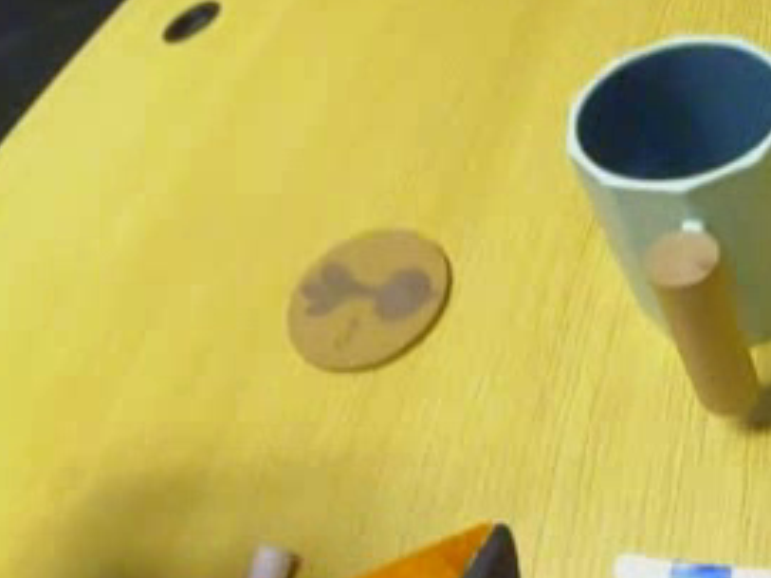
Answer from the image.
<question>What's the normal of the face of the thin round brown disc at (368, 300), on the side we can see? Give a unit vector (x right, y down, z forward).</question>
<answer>(-0.46, -0.58, -0.67)</answer>
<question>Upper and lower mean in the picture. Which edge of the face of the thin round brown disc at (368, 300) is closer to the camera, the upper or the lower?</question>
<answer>lower</answer>
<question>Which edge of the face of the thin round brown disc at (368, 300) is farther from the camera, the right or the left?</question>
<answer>left</answer>
